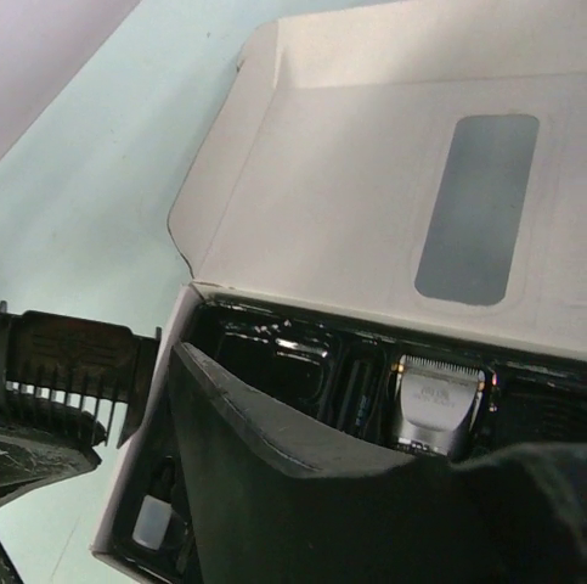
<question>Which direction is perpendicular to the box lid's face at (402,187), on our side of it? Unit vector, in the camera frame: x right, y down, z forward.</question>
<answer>(-0.14, -0.50, -0.85)</answer>
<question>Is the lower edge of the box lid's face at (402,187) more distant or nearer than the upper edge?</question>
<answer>nearer</answer>
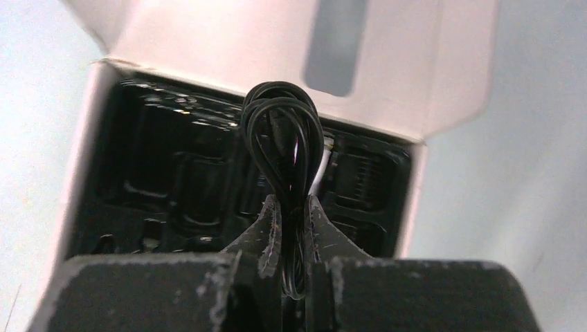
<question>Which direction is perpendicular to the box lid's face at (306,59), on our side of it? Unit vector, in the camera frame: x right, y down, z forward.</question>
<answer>(0.19, -0.08, -0.98)</answer>
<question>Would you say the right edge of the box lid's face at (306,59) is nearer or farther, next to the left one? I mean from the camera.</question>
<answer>farther</answer>
